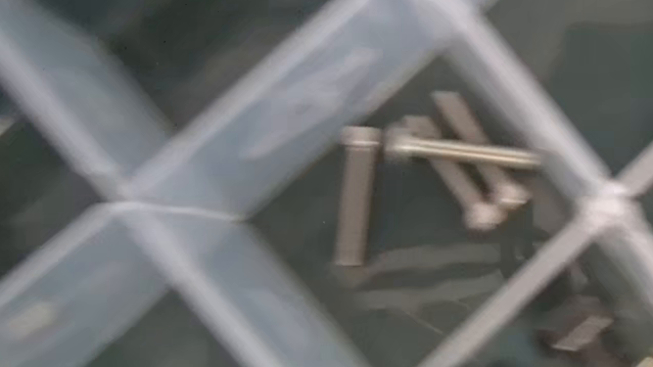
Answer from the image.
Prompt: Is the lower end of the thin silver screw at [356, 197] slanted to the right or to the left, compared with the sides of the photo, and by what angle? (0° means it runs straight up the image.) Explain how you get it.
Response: Ends: lower [348, 267]; upper [363, 126]
Result: to the left by 6°

